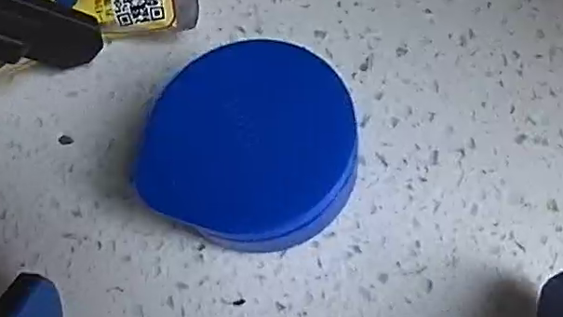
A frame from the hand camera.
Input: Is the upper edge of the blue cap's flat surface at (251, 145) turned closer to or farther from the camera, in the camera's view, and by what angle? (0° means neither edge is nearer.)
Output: 22° farther from the camera
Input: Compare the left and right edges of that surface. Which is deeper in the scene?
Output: The left edge
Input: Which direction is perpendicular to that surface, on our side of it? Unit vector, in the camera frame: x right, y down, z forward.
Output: (-0.17, -0.34, -0.92)
